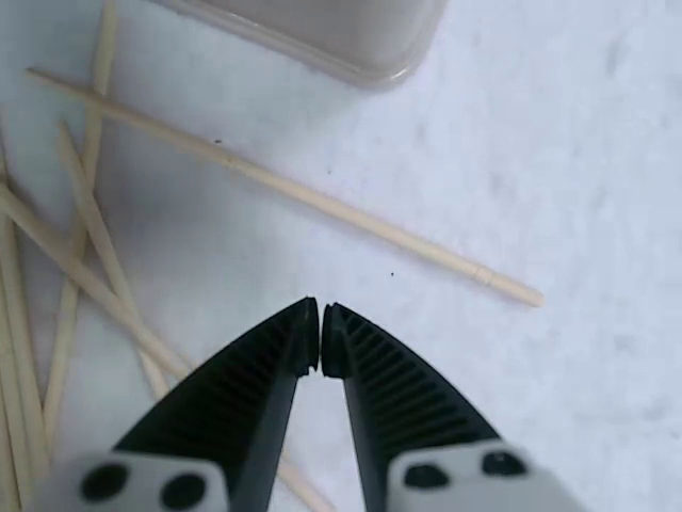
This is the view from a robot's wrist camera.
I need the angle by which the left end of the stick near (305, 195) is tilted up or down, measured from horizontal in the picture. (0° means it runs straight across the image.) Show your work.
Ends: left (27, 71); right (543, 301)
Result: 24 deg up
